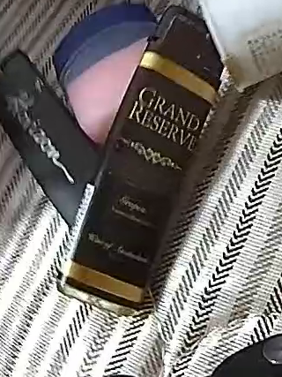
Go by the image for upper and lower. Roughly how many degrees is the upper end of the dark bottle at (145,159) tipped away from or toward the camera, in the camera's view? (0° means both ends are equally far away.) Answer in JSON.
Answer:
{"direction": "away", "degrees": 6}
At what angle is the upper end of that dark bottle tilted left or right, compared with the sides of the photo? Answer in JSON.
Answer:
{"direction": "right", "degrees": 19}
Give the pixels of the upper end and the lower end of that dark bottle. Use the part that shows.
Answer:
(201,16) and (101,306)
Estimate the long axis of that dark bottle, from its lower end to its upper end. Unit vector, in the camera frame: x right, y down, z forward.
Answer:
[0.33, -0.94, 0.05]
